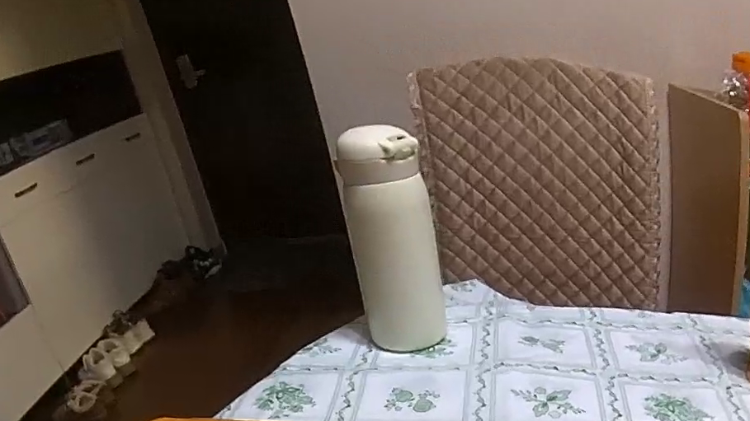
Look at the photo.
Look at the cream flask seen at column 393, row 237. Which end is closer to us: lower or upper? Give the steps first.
Ends: upper column 371, row 124; lower column 410, row 352
Axis, lower to upper (right, down, forward): x=-0.16, y=-0.95, z=-0.26
Result: Upper.
